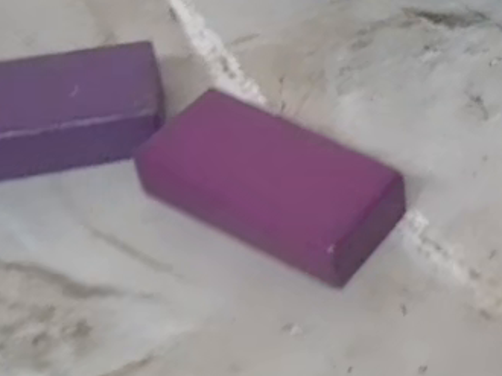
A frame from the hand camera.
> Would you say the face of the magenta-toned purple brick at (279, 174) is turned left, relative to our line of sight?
yes
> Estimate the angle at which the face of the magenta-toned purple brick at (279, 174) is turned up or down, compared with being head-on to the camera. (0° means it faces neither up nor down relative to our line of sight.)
44° up
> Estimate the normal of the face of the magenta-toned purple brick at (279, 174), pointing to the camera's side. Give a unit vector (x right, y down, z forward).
x=-0.19, y=-0.67, z=-0.72
